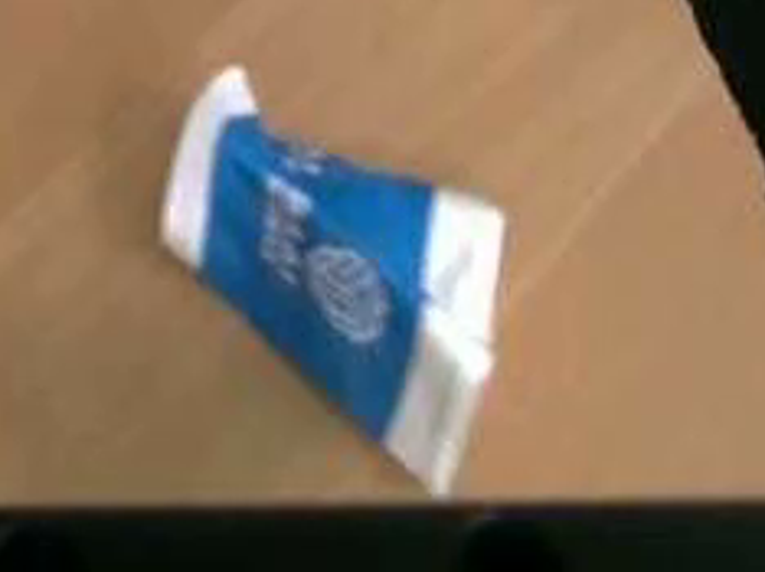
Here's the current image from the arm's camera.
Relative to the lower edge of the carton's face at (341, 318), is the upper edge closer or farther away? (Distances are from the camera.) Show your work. Normal (right, down, forward): [-0.35, 0.59, -0.72]
Result: closer
